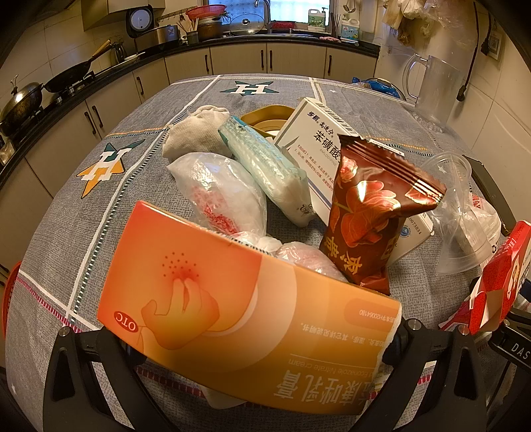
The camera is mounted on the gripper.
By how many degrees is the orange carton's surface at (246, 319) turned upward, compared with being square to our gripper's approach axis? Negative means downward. 34
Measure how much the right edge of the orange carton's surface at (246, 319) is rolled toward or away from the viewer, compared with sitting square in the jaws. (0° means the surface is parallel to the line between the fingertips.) Away by 2°
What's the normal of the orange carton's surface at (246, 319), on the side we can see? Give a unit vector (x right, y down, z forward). x=0.05, y=-0.35, z=-0.94
